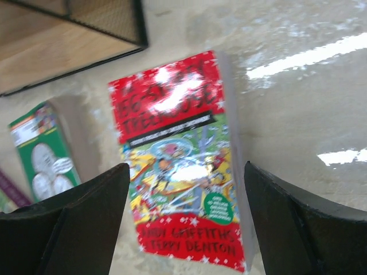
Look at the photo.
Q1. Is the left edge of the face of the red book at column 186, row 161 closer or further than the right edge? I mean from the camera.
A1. further

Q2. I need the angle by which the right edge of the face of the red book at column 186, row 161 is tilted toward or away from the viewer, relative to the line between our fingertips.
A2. 28 deg toward

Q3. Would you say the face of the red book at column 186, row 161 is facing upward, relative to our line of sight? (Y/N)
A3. N

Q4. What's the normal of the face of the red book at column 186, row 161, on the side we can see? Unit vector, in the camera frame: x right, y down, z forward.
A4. x=-0.49, y=0.17, z=-0.85

